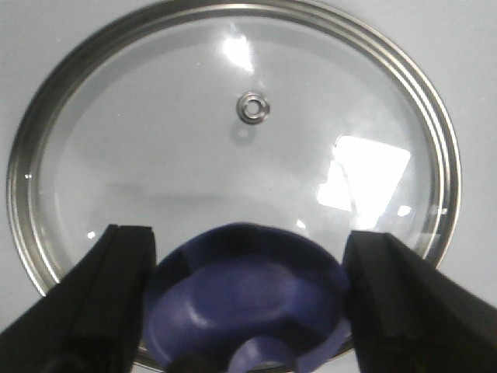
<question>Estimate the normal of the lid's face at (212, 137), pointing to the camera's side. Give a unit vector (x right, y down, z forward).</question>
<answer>(0.03, 0.42, -0.91)</answer>
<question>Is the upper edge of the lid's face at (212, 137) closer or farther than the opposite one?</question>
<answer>Closer</answer>
